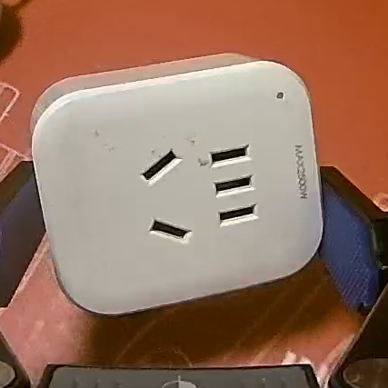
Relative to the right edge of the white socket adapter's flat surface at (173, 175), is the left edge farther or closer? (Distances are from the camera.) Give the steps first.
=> Normal (right, down, forward): (0.21, 0.24, -0.95)
Result: Closer.
